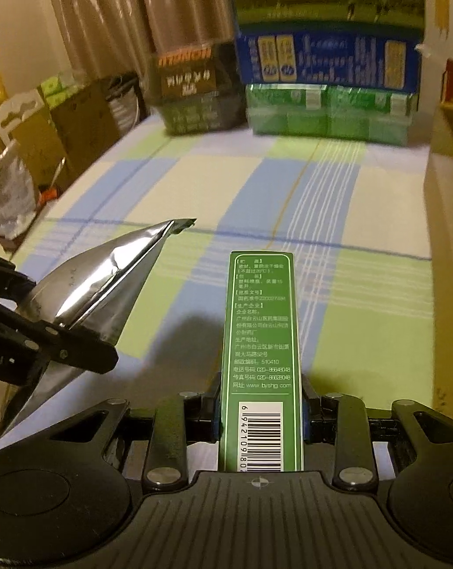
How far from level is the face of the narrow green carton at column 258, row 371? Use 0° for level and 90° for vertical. 8°.
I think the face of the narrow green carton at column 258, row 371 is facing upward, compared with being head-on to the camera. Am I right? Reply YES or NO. YES
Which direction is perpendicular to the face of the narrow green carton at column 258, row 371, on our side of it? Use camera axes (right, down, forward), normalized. (-0.10, -0.57, -0.82)
